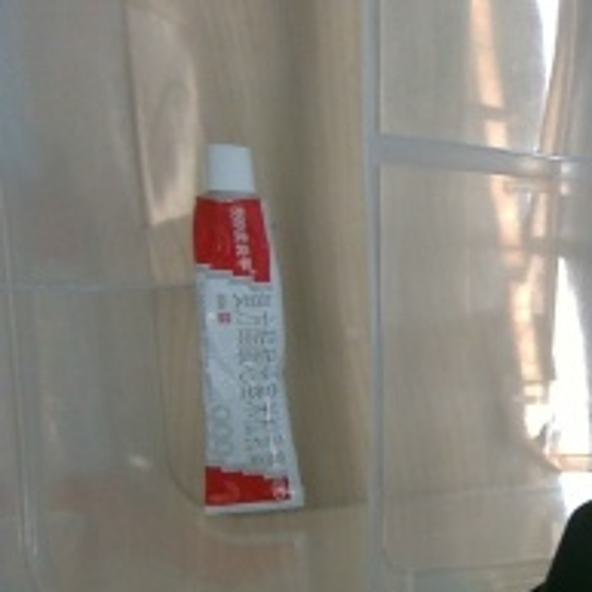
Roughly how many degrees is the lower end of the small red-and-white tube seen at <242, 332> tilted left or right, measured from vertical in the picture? right by 4°
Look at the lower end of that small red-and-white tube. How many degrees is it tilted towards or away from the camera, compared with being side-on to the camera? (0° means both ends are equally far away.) away from the camera by 6°
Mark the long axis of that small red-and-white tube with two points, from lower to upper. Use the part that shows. <255, 513> and <230, 144>
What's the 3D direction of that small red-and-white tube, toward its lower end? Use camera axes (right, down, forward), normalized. x=0.02, y=1.00, z=0.05
